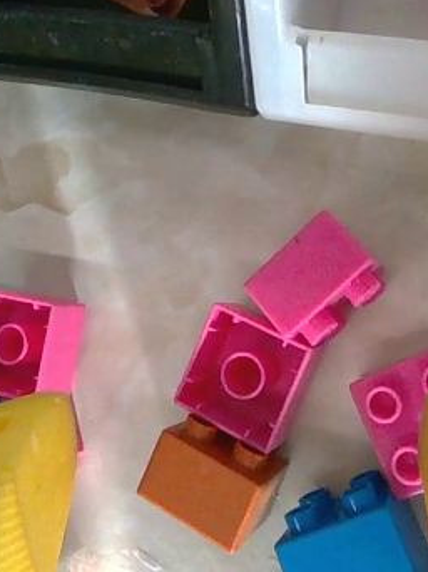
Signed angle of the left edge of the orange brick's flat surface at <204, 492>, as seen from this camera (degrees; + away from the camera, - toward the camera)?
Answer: 22
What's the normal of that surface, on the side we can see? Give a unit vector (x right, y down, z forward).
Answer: [-0.35, -0.03, -0.94]
